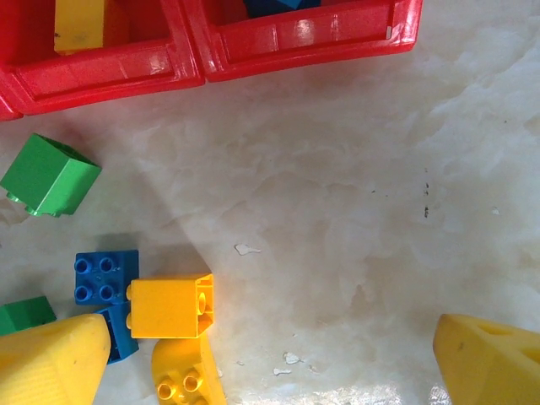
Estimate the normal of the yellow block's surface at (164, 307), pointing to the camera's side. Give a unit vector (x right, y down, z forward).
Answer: (-0.11, -0.11, -0.99)
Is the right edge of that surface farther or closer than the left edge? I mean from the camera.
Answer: closer
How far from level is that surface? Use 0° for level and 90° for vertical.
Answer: 1°
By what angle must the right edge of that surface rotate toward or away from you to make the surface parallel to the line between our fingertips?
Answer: turn it away from me by 6°
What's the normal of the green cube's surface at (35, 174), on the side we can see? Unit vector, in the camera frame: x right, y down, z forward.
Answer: (-0.11, -0.11, -0.99)
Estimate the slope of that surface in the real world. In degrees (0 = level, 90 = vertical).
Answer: 0°
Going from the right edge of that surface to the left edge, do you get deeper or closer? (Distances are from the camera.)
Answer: deeper
